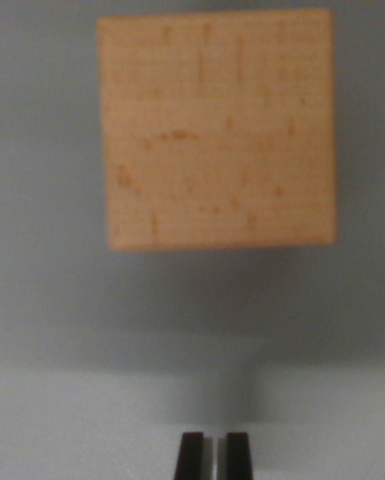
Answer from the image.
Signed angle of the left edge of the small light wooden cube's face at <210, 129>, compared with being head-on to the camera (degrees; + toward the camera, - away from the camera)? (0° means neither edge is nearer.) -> -1
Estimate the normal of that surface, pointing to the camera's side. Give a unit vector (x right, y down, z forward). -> [-0.04, 0.05, -1.00]
